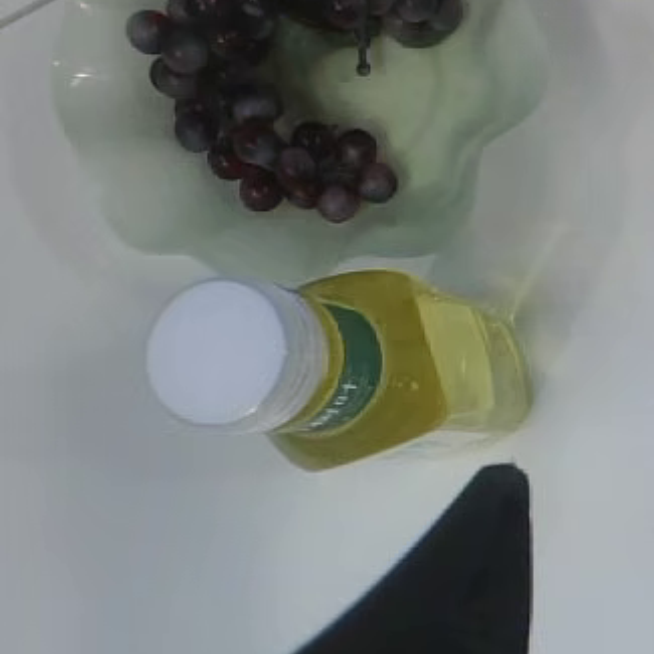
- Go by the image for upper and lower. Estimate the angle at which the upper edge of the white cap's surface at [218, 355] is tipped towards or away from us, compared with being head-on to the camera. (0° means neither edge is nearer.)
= Away by 3 degrees.
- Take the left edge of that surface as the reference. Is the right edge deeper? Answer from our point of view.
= No.
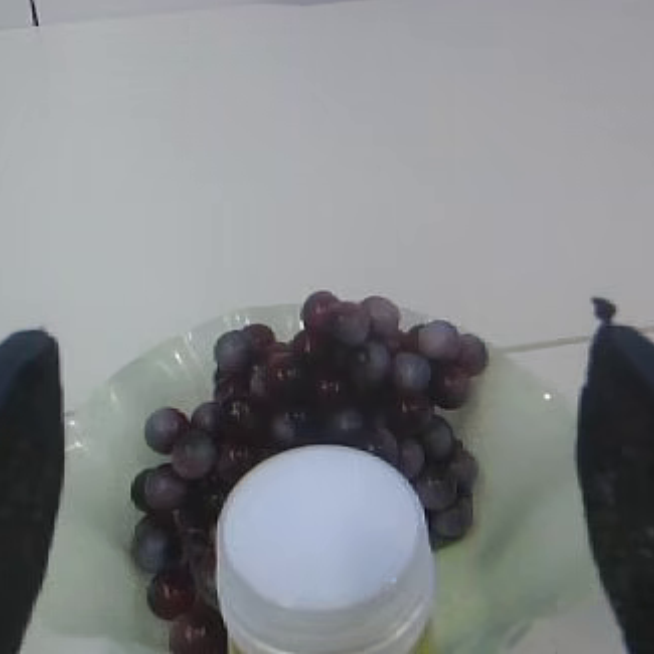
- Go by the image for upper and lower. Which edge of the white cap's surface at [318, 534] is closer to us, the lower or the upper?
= Lower.
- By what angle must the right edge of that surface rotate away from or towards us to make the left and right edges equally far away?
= Turn it away from us by 4 degrees.
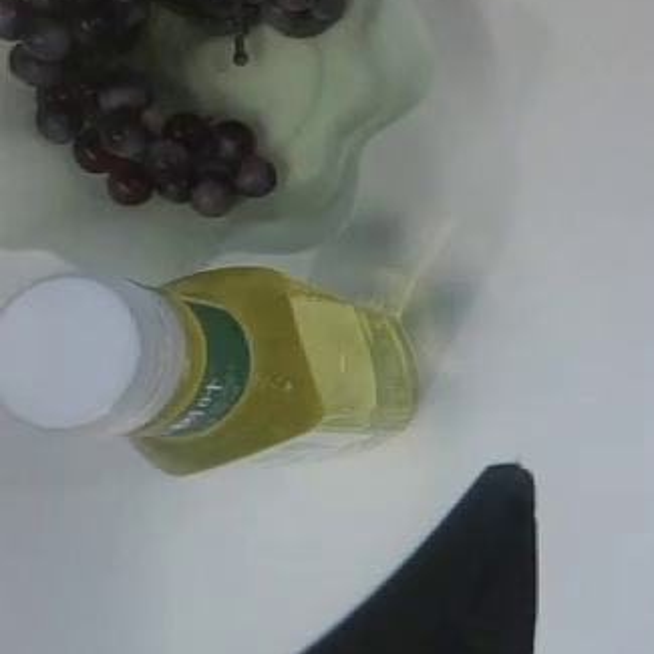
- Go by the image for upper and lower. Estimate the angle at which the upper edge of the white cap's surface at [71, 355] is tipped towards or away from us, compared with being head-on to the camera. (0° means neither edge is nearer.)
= Away by 5 degrees.
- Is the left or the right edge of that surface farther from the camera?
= Left.
